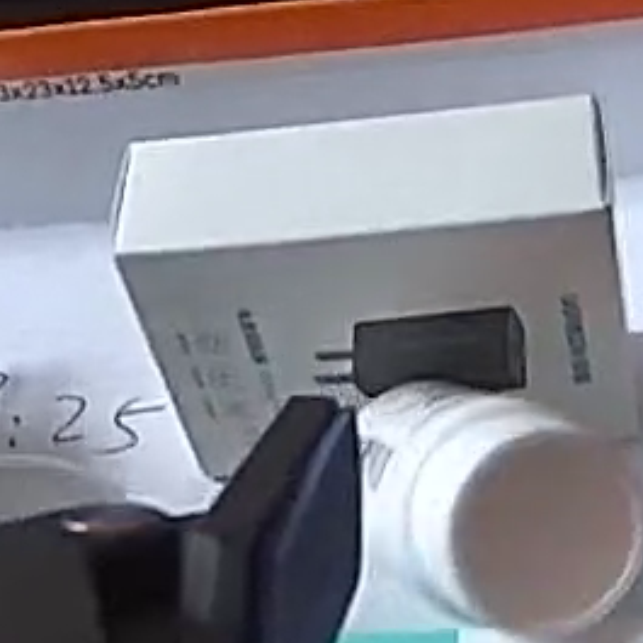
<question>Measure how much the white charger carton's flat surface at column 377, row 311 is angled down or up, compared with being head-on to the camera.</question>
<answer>Down by 44 degrees.</answer>
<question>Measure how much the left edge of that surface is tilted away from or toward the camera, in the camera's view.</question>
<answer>Away from the camera by 6 degrees.</answer>
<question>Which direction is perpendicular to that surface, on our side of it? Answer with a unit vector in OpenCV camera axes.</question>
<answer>(-0.10, 0.69, -0.71)</answer>
